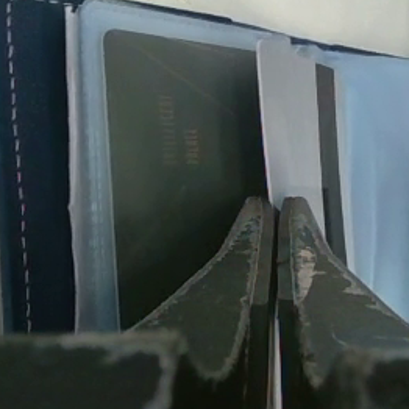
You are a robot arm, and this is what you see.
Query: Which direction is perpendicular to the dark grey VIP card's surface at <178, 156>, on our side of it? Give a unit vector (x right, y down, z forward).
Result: x=0.64, y=-0.03, z=-0.77
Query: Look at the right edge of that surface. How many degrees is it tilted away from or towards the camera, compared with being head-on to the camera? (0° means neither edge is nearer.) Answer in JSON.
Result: {"direction": "away", "degrees": 38}
